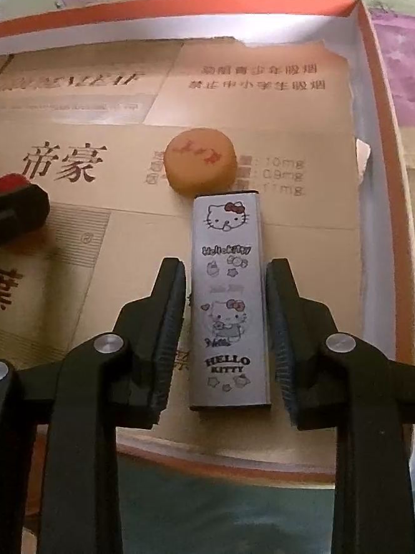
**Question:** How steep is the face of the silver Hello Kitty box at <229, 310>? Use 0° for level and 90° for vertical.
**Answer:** 3°

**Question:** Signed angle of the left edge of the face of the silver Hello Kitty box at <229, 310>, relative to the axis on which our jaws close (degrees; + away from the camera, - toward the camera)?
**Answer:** 7

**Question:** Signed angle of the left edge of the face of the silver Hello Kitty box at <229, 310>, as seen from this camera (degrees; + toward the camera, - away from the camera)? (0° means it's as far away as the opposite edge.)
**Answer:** -7

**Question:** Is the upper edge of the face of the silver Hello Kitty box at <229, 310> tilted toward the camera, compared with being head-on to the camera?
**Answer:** nope

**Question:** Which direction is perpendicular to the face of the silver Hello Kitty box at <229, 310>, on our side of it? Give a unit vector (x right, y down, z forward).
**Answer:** (-0.16, -0.36, -0.92)

